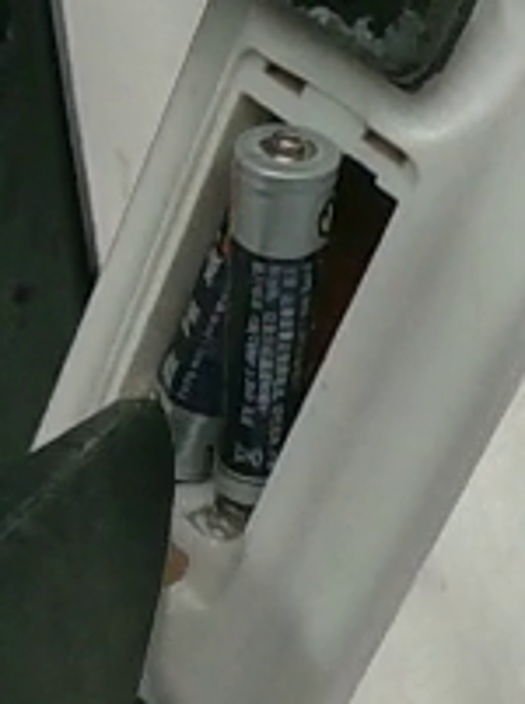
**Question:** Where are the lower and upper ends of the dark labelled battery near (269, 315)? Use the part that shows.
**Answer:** (251, 506) and (288, 126)

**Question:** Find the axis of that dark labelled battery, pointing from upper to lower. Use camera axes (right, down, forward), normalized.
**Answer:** x=-0.08, y=0.82, z=0.57

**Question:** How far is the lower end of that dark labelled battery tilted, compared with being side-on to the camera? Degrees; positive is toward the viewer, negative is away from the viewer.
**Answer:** -34

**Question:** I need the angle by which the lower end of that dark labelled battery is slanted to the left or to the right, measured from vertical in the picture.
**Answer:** 6° left

